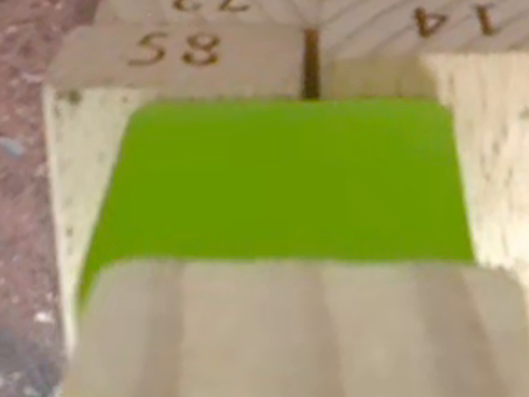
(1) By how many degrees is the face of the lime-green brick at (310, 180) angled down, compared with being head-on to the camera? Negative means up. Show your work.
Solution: Normal (right, down, forward): [0.06, -0.81, -0.58]
Result: -55
